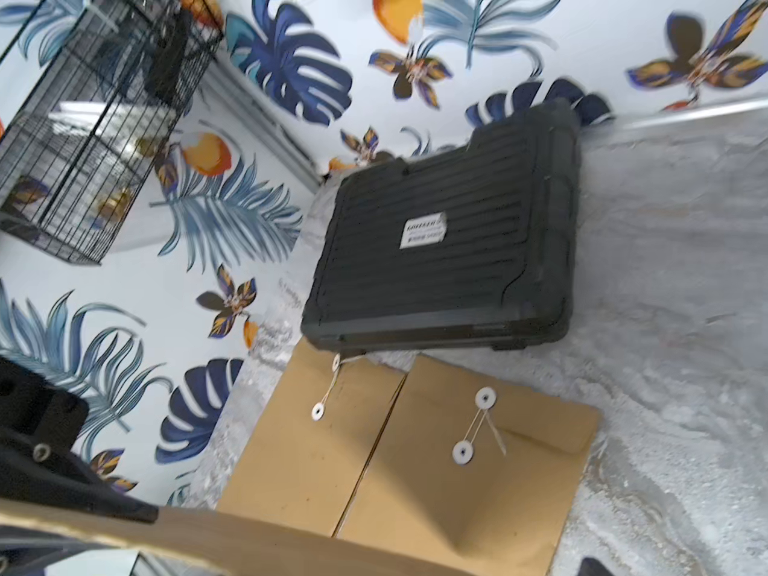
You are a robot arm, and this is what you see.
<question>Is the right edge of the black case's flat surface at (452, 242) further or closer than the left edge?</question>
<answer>Closer.</answer>
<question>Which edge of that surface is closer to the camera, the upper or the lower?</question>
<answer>Lower.</answer>
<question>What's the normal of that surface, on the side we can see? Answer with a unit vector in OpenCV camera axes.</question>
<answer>[-0.57, -0.48, -0.66]</answer>
